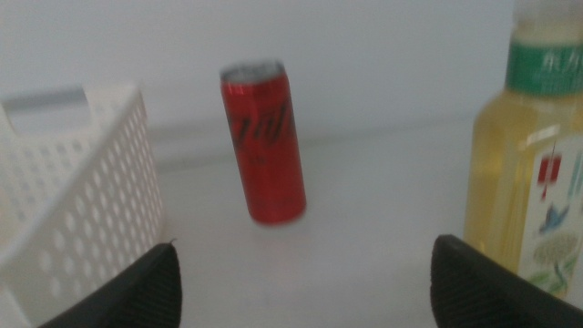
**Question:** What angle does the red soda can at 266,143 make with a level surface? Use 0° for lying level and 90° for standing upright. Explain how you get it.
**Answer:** Ends: lower 279,223; upper 253,61
Axis, upper to lower (right, down, forward): x=0.10, y=0.83, z=0.55
Up: x=-0.11, y=-0.88, z=-0.46
Result: 84°

